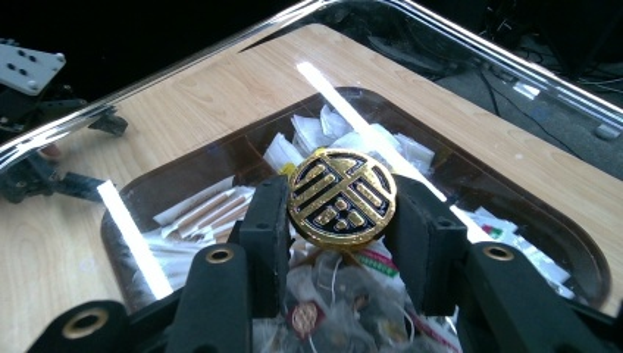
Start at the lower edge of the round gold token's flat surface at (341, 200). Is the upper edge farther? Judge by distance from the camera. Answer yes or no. yes
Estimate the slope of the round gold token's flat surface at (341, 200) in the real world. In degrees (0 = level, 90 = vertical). 13°
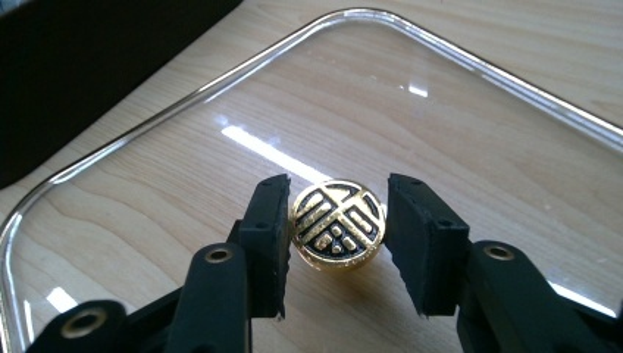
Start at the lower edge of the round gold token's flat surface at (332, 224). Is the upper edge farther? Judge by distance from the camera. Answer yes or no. yes
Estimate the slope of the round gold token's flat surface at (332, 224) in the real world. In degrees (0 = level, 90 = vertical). 15°
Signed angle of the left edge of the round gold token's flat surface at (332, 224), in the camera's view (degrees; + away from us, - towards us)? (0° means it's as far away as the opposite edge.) 6
